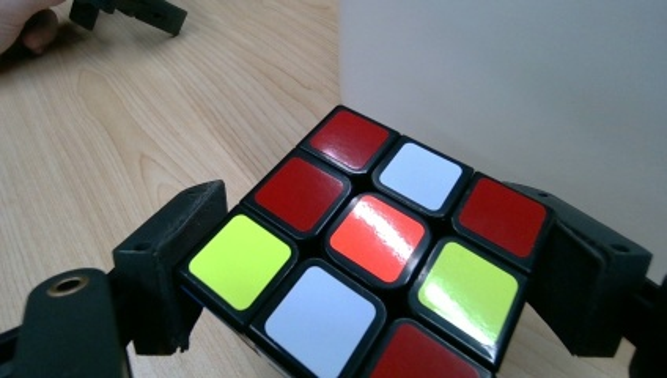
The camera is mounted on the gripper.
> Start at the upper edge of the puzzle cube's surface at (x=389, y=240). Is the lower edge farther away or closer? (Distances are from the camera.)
Closer.
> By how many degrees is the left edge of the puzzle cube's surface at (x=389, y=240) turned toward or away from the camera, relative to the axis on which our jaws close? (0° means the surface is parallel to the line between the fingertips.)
0°.
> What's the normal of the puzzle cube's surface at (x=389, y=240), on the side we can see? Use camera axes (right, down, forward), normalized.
(0.00, -0.55, -0.84)
